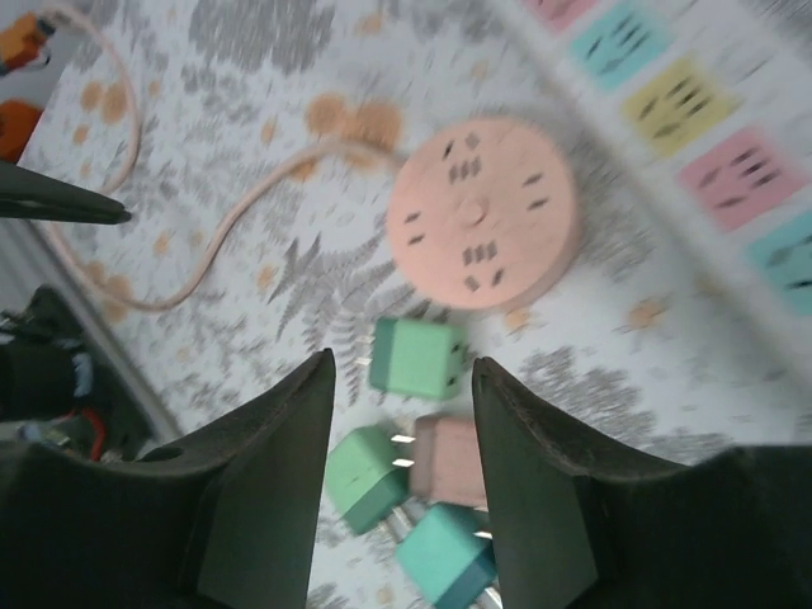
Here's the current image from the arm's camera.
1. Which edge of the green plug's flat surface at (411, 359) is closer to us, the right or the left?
right
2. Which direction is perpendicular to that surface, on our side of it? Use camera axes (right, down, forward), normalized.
(-0.42, -0.12, -0.90)
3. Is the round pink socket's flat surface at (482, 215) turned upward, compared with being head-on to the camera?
yes
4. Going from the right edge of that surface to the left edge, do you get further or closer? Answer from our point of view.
further
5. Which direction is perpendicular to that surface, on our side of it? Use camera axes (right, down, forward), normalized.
(-0.44, -0.10, -0.89)
